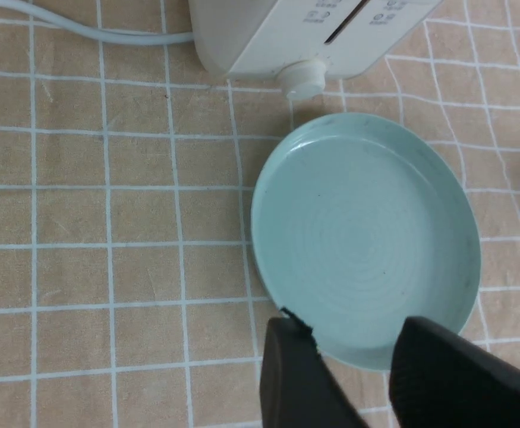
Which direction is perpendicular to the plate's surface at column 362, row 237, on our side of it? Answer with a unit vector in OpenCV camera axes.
[0.35, -0.28, -0.90]
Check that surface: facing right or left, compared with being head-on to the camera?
right
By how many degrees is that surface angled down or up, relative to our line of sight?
up by 16°
